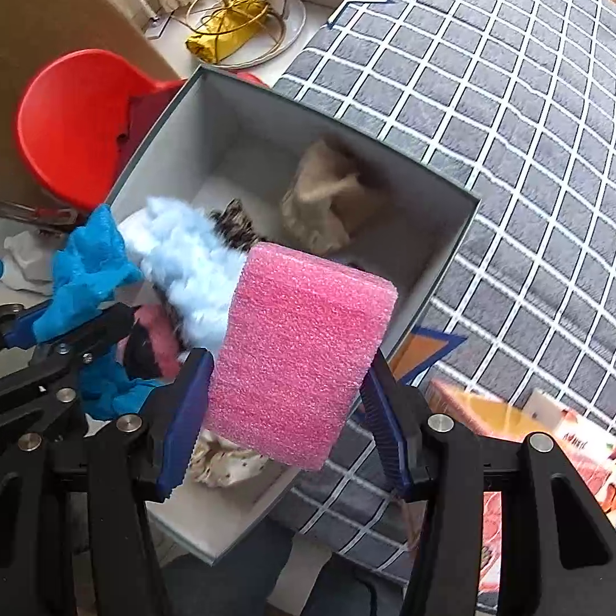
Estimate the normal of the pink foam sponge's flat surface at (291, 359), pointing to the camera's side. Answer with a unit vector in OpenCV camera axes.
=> (-0.13, 0.16, -0.98)
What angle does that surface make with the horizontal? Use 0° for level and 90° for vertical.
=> 8 deg
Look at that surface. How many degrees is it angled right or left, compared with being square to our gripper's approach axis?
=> left by 11 deg
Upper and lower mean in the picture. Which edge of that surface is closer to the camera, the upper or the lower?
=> the upper edge
